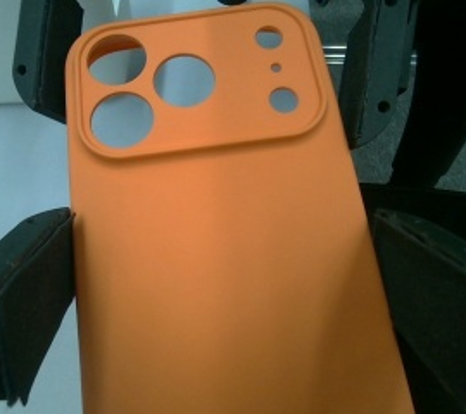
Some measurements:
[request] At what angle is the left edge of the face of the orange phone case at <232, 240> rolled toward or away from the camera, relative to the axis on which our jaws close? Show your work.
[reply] Normal (right, down, forward): (0.10, -0.25, -0.96)
Line between the fingertips: (0.99, 0.00, 0.14)
Result: 2° away from the camera
